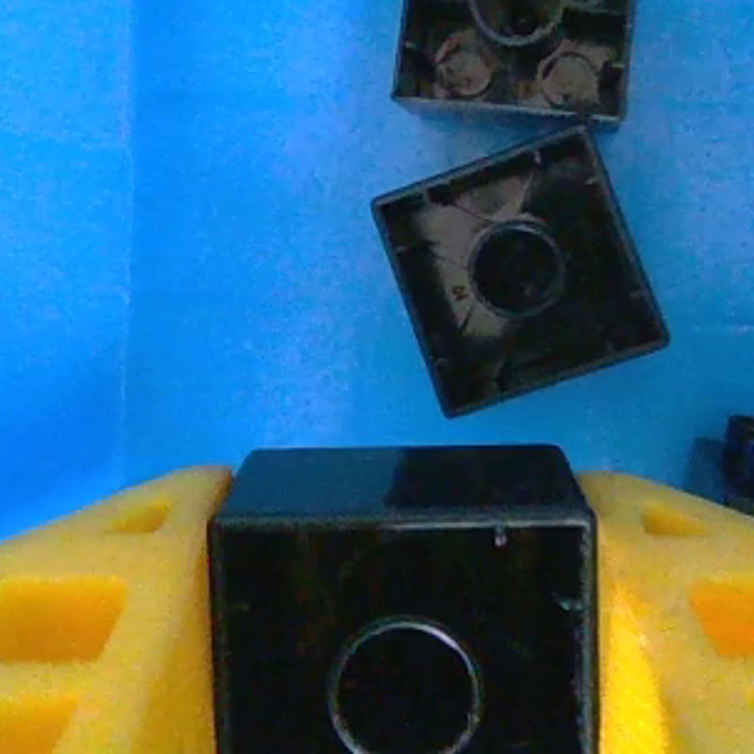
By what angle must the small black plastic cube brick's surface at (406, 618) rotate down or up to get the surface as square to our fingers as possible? turn it down by 21 degrees
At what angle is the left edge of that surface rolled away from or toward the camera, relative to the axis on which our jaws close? away from the camera by 2 degrees
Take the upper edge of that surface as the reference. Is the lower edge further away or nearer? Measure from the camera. further away
